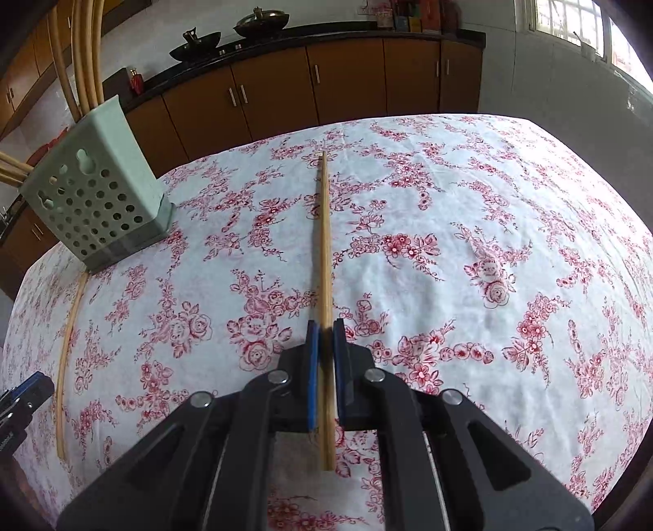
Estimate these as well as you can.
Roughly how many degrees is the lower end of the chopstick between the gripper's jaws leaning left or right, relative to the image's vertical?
1 deg right
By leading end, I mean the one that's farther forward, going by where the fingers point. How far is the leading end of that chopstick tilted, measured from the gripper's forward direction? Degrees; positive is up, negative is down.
37
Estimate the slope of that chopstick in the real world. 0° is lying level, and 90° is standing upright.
0 deg
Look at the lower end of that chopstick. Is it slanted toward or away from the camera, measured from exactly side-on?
Toward the camera
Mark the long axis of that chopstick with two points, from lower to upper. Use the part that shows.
(327, 470) and (324, 151)
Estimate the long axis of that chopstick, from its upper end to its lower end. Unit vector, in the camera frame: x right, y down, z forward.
(0.01, 0.79, -0.62)
